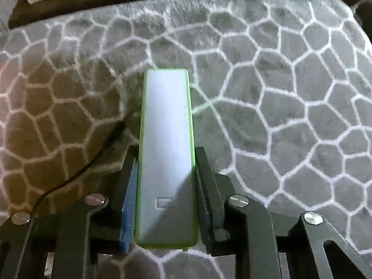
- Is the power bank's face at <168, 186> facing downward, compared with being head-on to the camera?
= No.
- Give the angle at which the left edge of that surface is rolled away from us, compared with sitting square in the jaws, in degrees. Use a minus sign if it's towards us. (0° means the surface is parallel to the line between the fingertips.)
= 4
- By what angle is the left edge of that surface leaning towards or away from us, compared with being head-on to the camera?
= Away by 3°.
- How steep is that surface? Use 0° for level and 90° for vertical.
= 12°.
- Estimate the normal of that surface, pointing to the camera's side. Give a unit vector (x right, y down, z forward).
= [0.00, -0.47, -0.88]
